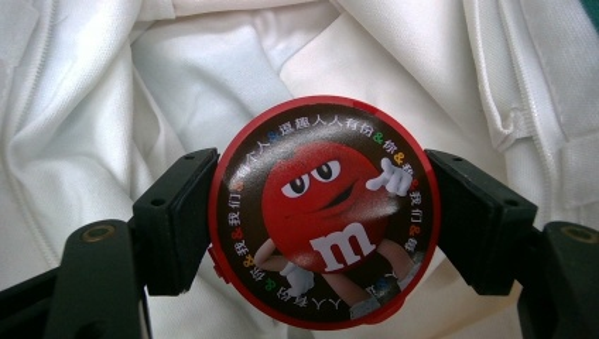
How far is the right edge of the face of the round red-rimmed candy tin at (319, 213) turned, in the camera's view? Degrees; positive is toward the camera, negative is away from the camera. -5
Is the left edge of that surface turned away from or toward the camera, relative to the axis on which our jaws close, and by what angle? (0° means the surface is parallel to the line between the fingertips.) toward by 1 deg
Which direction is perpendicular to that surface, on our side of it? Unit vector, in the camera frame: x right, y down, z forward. [0.02, -0.09, -1.00]
